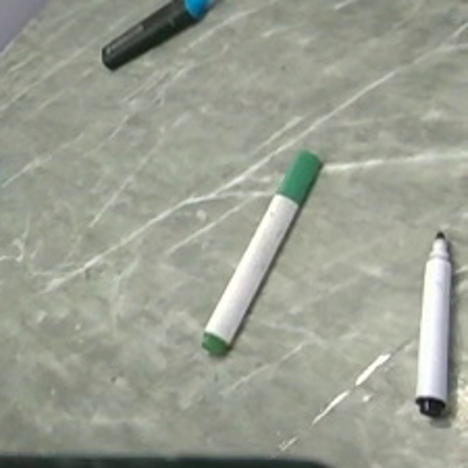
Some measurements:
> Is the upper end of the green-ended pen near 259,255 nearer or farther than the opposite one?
farther
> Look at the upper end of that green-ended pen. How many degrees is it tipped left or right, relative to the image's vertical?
28 degrees right
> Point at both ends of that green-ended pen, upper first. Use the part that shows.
312,153 and 208,352
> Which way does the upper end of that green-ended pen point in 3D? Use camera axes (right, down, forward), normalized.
(0.40, -0.83, 0.40)
